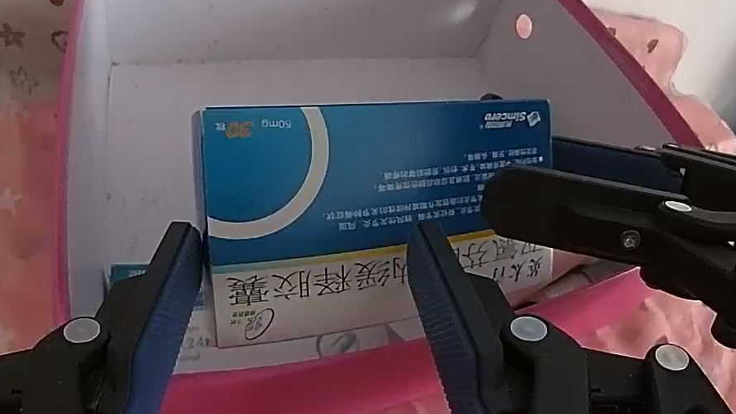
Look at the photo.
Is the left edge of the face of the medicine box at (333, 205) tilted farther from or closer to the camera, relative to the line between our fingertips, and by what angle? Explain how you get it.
Normal (right, down, forward): (0.39, 0.12, -0.91)
Line between the fingertips: (0.99, -0.01, 0.14)
Result: closer by 15 degrees

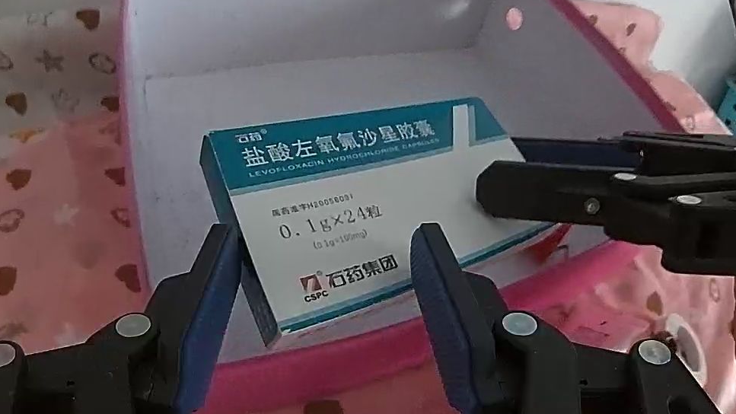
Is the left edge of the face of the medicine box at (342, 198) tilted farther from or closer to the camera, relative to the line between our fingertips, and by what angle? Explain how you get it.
Normal (right, down, forward): (0.34, -0.46, -0.82)
Line between the fingertips: (0.99, 0.00, 0.10)
Result: closer by 15 degrees

